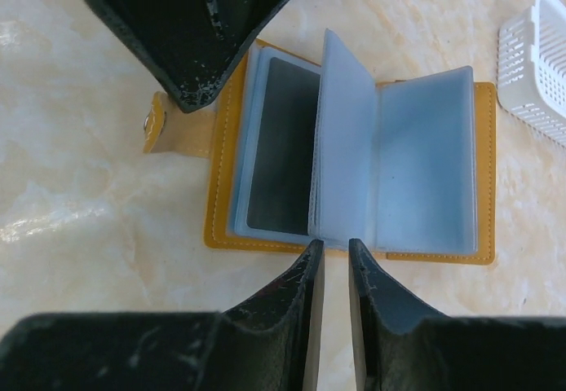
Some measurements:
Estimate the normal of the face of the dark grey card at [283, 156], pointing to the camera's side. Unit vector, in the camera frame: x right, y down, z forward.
[0.43, -0.09, -0.90]
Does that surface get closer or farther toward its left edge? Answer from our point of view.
Closer
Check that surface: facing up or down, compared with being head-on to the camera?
Up
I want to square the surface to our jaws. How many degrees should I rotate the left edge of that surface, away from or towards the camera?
Turn it away from the camera by 35°
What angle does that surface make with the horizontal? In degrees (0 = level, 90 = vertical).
1°
